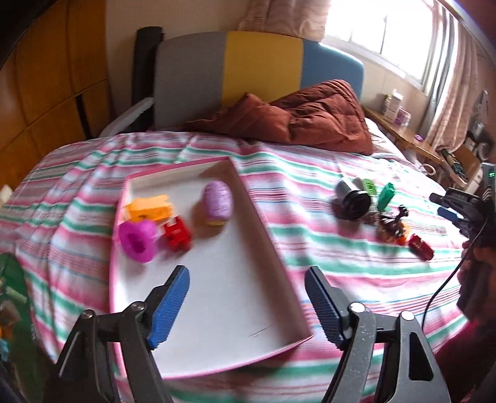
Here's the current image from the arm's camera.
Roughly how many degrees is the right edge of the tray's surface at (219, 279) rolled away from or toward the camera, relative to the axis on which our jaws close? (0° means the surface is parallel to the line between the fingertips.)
Away by 3 degrees.
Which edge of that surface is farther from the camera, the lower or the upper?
Upper.
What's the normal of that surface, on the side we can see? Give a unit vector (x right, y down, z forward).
(0.07, -0.70, -0.71)
